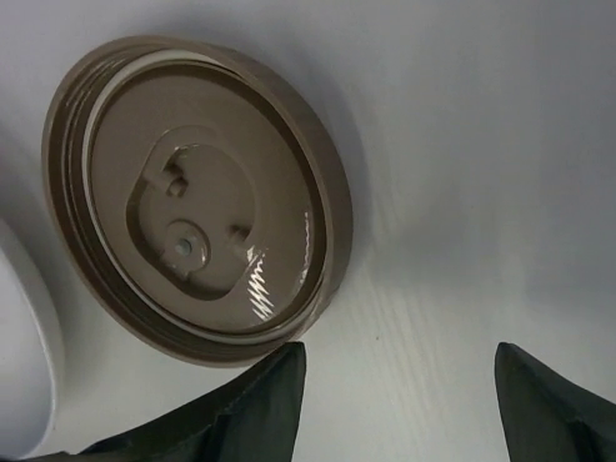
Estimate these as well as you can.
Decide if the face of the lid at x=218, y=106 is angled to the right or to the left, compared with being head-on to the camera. To the left
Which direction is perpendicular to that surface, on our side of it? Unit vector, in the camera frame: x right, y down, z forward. (-0.43, 0.26, -0.86)
